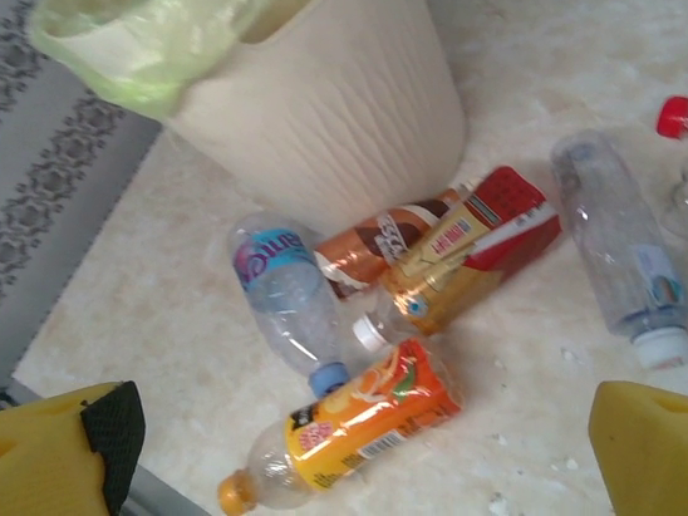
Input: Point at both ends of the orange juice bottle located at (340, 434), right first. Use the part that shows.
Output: (446, 369) and (221, 505)
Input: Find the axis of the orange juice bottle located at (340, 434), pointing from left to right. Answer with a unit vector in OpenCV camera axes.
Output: (0.80, -0.55, -0.26)
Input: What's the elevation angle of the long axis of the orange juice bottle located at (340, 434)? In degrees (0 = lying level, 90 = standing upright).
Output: 3 degrees
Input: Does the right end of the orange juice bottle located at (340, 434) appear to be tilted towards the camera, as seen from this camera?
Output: yes
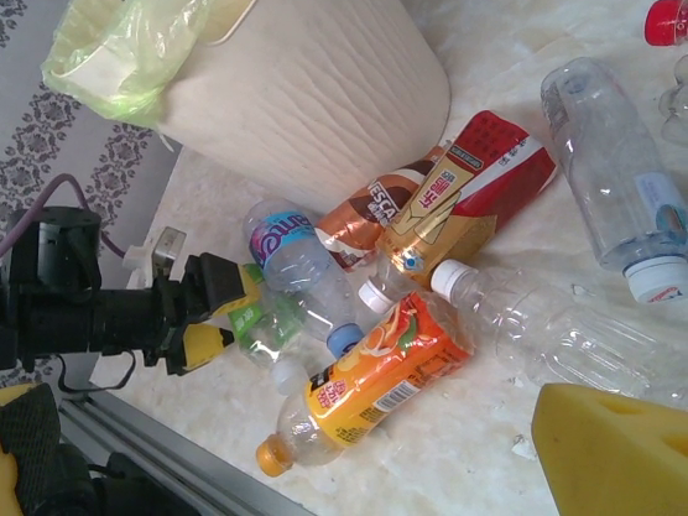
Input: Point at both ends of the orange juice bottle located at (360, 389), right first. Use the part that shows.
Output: (455, 312) and (261, 467)
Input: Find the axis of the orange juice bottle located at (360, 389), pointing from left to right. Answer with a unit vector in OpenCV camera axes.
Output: (0.69, -0.66, -0.32)
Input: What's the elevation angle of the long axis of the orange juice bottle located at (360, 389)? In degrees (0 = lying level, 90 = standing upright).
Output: 3 degrees
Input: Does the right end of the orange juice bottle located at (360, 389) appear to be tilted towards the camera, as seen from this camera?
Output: yes
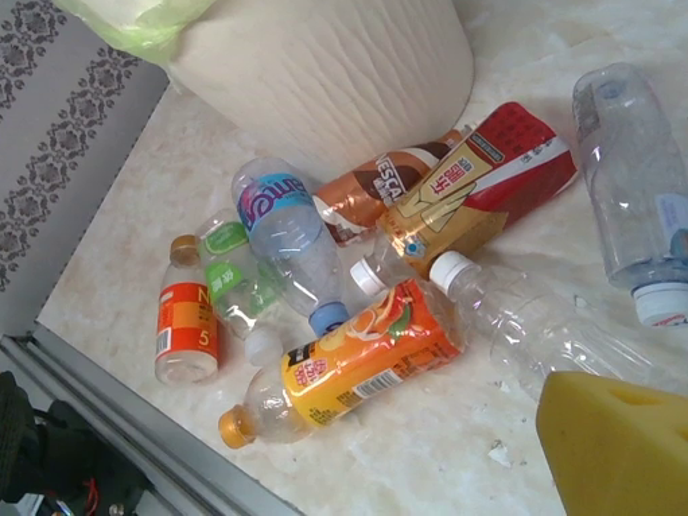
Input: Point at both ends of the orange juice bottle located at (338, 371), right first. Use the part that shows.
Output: (450, 304) and (223, 440)
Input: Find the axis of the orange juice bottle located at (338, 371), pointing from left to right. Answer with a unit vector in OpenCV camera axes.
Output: (0.79, -0.55, -0.29)
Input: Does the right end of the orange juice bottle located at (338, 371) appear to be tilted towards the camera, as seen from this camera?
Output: yes
